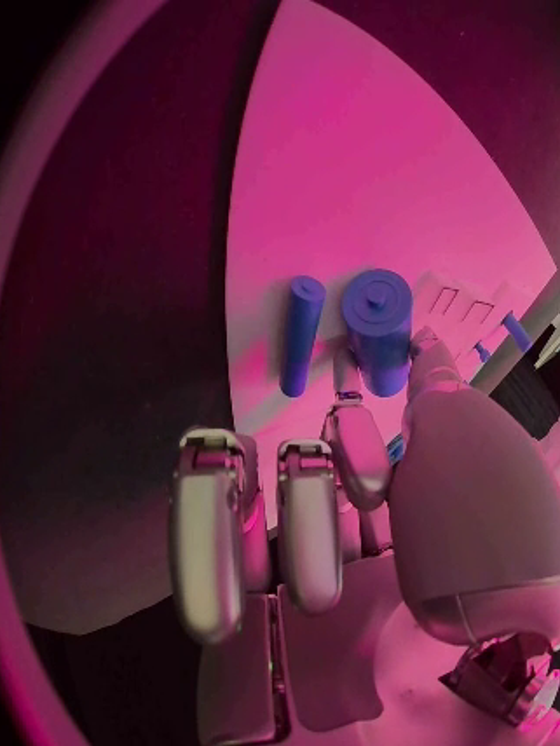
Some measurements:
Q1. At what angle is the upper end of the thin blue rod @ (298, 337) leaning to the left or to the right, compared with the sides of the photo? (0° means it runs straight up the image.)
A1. 10° to the right.

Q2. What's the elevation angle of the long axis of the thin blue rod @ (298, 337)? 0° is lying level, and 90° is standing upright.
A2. 2°.

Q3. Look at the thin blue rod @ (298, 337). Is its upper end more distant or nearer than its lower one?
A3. Nearer.

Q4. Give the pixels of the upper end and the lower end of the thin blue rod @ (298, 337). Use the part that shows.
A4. (310, 277) and (290, 396)

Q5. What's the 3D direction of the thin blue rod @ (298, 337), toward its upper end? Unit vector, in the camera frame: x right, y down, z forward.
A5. (0.08, -0.67, -0.74)

